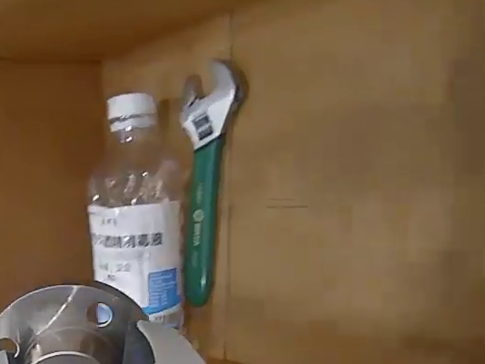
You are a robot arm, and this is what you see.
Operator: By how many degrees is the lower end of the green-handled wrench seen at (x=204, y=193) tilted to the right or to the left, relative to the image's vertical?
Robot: Left by 3 degrees.
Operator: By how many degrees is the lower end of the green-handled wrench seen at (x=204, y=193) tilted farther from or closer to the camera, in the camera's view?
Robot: Farther by 5 degrees.
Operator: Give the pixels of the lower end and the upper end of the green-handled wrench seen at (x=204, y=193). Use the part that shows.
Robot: (x=197, y=306) and (x=211, y=61)
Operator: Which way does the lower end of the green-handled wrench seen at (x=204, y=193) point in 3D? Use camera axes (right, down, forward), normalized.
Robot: [-0.04, 1.00, 0.06]
